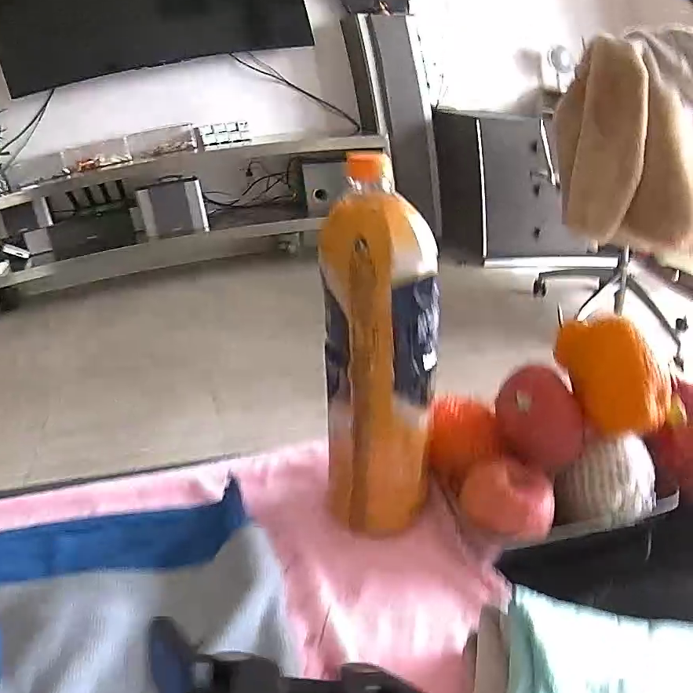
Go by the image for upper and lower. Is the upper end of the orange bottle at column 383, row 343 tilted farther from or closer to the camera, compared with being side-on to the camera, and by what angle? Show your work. Ends: upper column 370, row 153; lower column 373, row 534
Axis, lower to upper (right, down, forward): x=-0.01, y=-0.93, z=-0.36
Result: 23° closer
